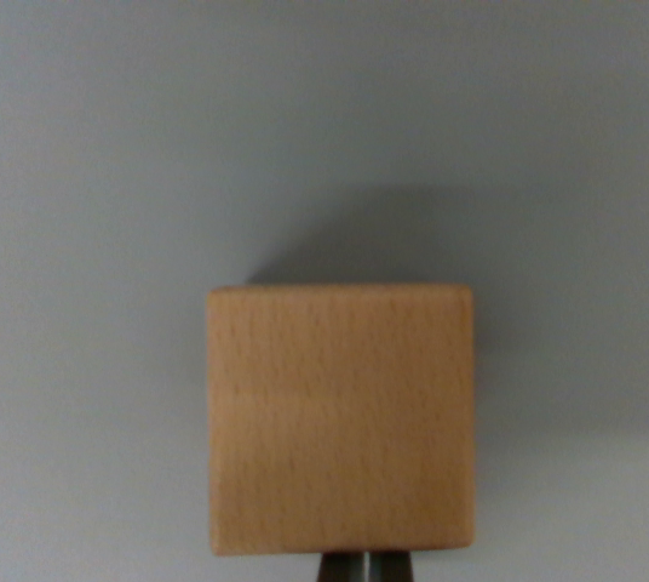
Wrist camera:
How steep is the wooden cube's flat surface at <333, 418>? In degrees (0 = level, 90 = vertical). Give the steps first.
Normal (right, down, forward): [-0.04, 0.02, -1.00]
Up: [0.00, 0.03, -1.00]
Result: 2 deg
